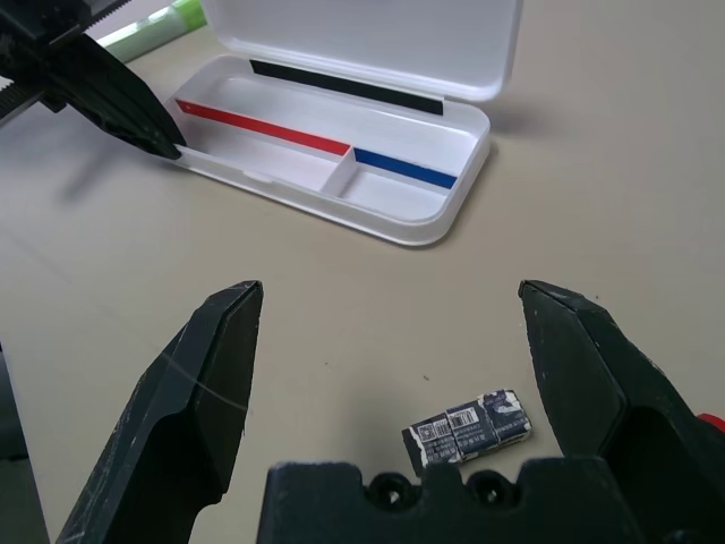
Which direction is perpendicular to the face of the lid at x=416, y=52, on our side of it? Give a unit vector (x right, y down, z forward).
[-0.51, 0.63, -0.59]
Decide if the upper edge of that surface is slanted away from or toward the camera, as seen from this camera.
Toward
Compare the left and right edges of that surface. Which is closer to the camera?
Right
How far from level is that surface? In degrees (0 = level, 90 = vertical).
77 degrees
